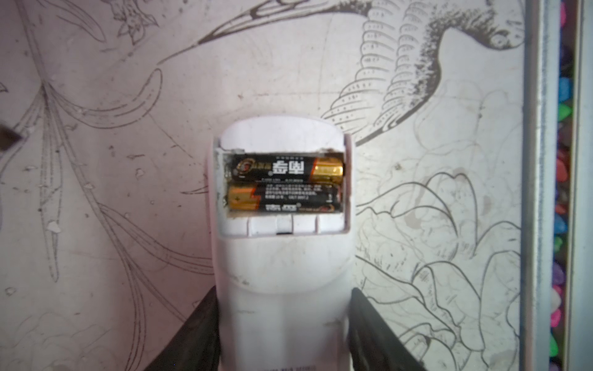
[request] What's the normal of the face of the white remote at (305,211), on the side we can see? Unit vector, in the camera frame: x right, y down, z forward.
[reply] x=0.09, y=0.07, z=-0.99
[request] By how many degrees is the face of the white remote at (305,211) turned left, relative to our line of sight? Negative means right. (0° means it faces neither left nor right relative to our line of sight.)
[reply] -8
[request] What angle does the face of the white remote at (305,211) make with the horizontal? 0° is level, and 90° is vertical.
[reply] 3 degrees
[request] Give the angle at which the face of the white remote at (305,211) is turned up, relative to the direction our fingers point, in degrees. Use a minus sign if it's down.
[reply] 24
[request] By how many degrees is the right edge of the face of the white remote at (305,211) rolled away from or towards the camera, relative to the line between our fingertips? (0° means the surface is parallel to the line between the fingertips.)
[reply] 1 degree away from the camera
